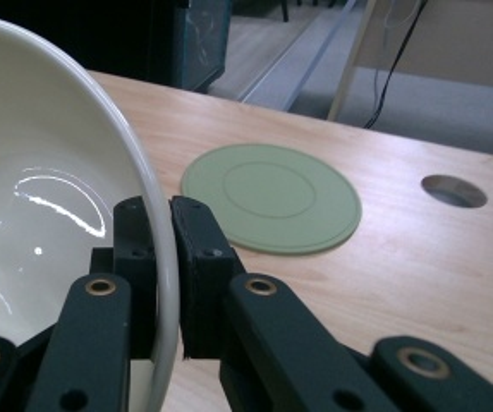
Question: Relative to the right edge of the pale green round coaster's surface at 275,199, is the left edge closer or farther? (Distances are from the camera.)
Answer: closer

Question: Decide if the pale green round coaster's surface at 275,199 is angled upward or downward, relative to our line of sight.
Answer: upward

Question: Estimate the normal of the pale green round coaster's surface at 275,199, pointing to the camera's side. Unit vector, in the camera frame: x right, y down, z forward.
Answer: (0.15, -0.75, -0.65)

